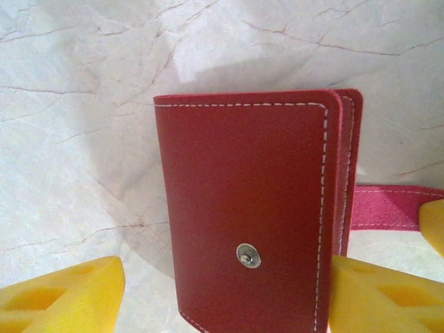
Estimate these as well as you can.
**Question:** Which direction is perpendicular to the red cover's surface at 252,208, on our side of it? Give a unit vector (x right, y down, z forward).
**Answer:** (-0.57, 0.25, -0.78)

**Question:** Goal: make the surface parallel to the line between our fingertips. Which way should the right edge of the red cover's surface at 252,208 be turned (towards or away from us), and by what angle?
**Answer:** Turn it 36 degrees away from us.

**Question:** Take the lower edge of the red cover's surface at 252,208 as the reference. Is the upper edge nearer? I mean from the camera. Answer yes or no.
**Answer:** Yes.

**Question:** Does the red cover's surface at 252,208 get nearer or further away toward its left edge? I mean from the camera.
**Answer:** Further away.

